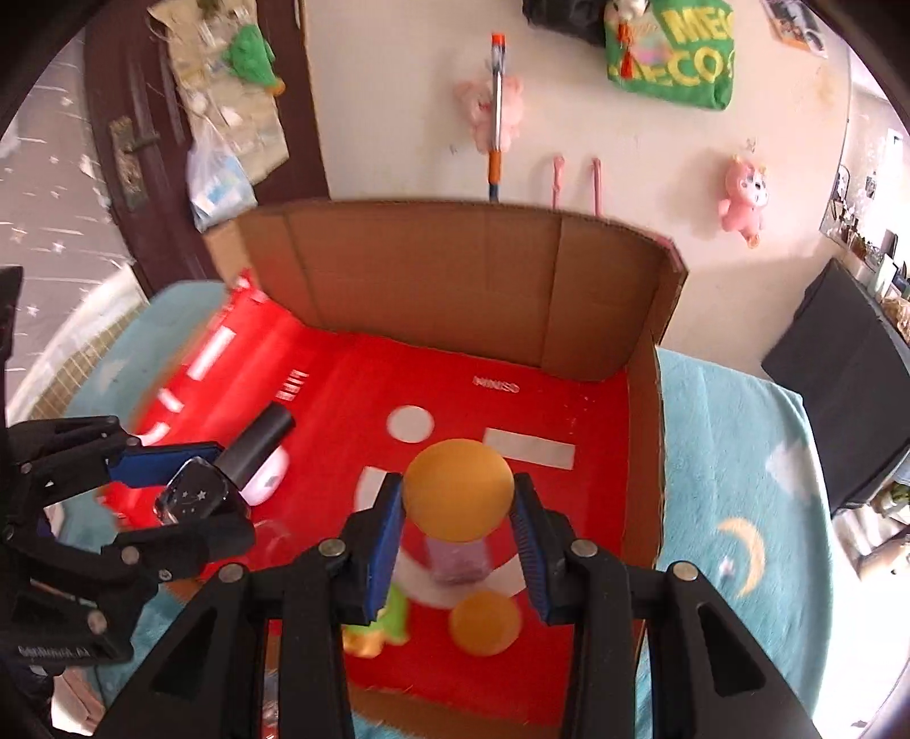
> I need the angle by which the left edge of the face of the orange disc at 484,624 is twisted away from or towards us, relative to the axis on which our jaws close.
3° away
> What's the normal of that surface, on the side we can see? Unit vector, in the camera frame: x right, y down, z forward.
[-0.06, -0.66, -0.75]
